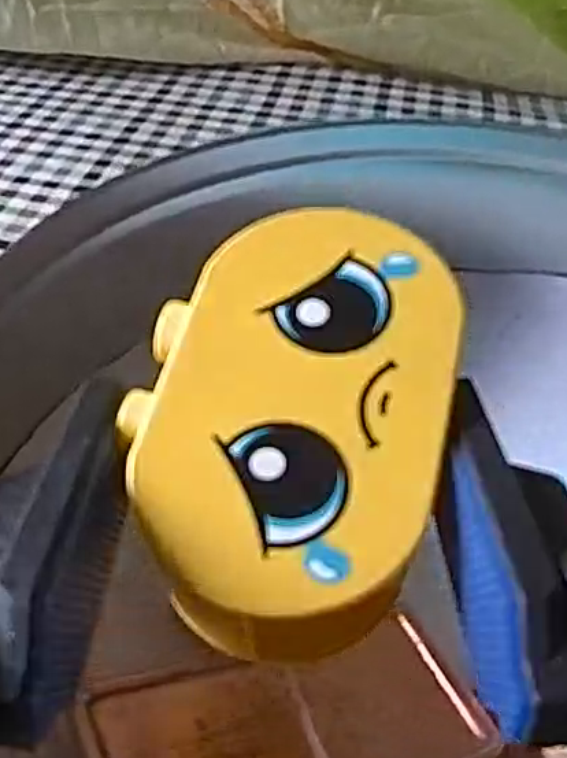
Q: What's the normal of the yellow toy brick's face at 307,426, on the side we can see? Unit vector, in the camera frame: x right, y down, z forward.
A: [0.00, -0.46, -0.89]
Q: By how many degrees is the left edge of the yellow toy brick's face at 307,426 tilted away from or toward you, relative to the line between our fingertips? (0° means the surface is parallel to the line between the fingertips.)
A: 1° away
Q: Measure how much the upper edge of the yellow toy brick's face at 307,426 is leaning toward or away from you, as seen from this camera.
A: 24° away
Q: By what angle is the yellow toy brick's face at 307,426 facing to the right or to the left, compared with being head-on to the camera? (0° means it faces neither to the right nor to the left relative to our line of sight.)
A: 1° right
